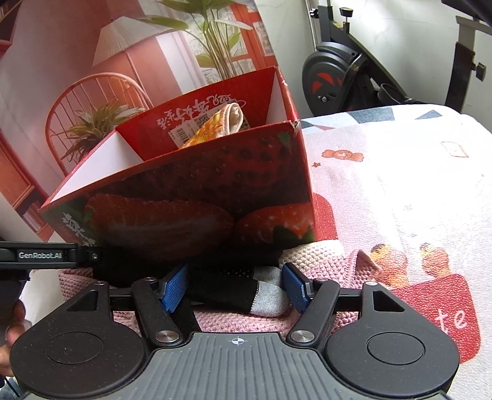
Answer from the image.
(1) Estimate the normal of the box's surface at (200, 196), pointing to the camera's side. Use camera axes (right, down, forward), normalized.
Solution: (-0.09, 0.65, -0.75)
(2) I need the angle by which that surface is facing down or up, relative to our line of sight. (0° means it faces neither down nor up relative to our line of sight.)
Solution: down by 41°
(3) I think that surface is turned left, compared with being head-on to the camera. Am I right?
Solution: yes
